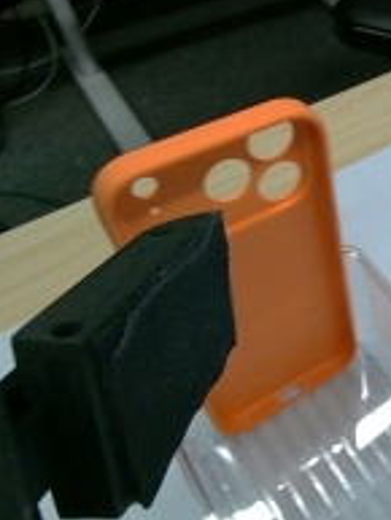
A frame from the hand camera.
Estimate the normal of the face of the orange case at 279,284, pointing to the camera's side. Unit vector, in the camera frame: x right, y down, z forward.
x=0.31, y=0.61, z=-0.73
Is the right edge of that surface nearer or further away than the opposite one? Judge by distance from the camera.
further away
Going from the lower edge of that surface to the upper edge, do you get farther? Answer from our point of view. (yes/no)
no
